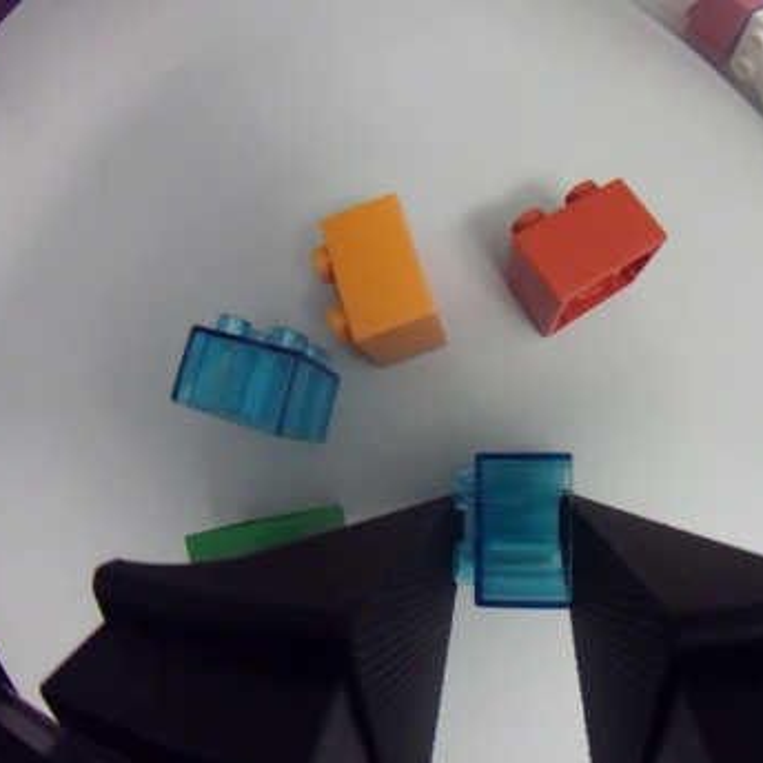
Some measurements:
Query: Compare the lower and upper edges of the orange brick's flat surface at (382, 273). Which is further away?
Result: upper
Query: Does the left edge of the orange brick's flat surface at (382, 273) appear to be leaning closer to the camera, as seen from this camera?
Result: no
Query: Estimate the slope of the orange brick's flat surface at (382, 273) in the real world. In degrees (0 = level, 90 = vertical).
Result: 1°
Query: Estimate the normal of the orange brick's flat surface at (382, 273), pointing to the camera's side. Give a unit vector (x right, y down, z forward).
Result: (-0.23, -0.14, -0.96)
